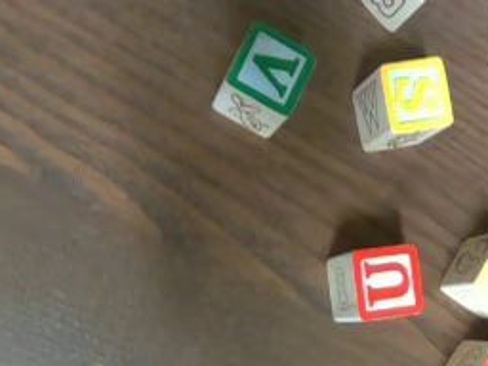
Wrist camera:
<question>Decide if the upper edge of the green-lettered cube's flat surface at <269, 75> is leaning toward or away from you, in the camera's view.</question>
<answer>away</answer>
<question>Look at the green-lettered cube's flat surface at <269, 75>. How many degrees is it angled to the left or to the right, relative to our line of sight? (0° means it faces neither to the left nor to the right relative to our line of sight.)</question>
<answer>15° right</answer>
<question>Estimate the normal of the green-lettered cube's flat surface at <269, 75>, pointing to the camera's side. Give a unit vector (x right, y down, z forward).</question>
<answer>(0.21, -0.22, -0.95)</answer>
